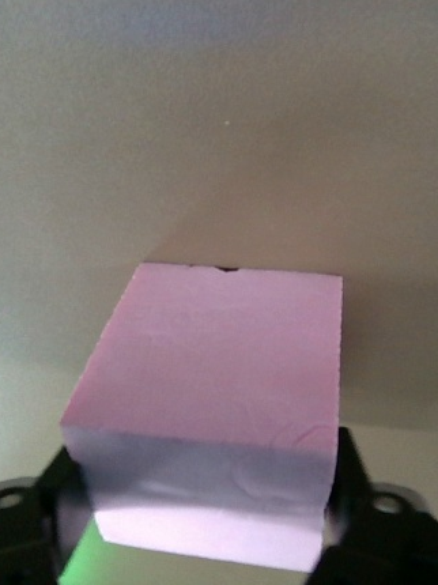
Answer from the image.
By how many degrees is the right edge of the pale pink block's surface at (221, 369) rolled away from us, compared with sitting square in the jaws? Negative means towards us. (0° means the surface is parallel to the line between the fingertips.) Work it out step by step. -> Normal (right, down, forward): (-0.07, -0.70, -0.71)
Line between the fingertips: (1.00, -0.02, -0.06)
Result: -1
